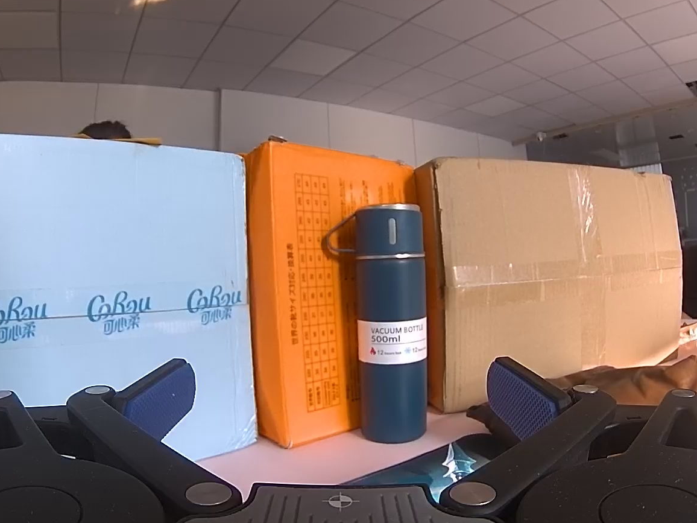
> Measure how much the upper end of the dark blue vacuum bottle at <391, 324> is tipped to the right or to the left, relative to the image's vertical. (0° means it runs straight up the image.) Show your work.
Ends: upper <389, 204>; lower <391, 443>
Result: 0 deg
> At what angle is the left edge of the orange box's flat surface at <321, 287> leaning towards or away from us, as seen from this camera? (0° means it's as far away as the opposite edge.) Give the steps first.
Normal (right, down, forward): x=0.63, y=-0.07, z=-0.77
Result: 36 deg towards
